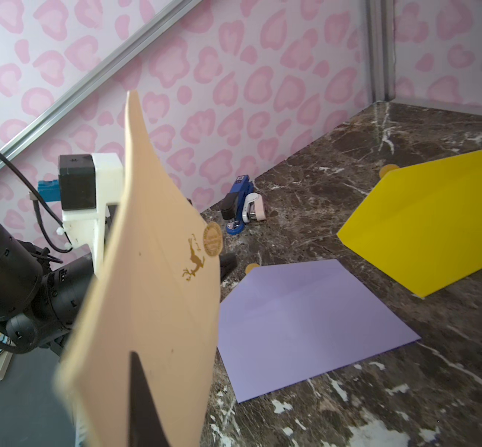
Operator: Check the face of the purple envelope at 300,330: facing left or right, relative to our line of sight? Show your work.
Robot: Normal (right, down, forward): (-0.30, -0.67, -0.68)
Result: Left
